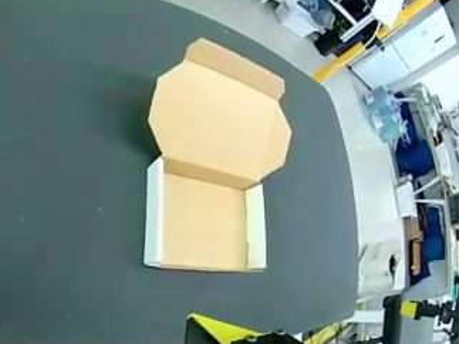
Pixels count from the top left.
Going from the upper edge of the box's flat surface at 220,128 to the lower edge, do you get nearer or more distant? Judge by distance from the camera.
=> more distant
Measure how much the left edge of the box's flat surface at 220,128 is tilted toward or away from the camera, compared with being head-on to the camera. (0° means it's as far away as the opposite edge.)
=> toward the camera by 34 deg
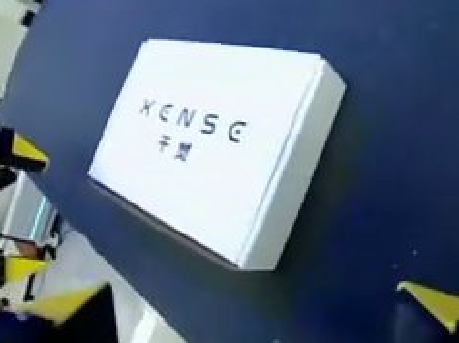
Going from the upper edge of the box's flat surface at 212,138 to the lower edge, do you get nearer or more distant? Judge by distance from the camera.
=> nearer
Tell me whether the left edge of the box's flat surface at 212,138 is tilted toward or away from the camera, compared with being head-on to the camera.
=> away from the camera
